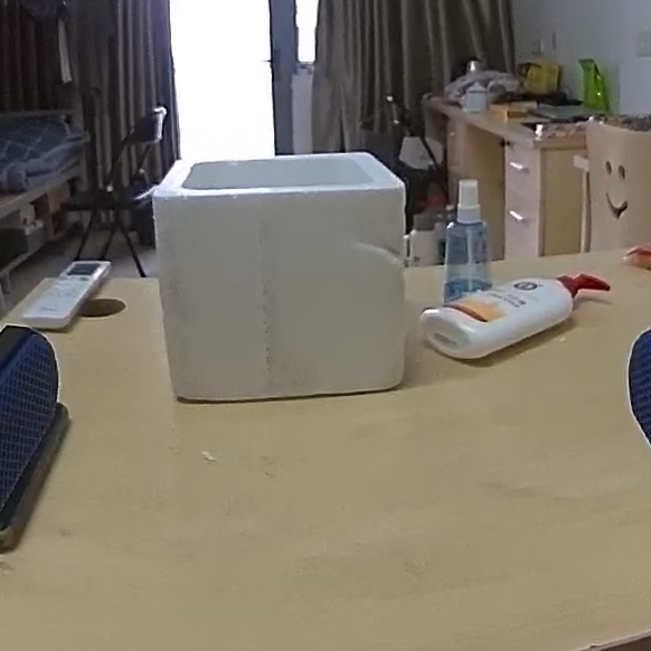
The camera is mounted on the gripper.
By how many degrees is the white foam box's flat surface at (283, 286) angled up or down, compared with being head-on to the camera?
19° down
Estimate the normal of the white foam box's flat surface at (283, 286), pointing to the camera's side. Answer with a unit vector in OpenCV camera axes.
[0.11, 0.38, -0.92]
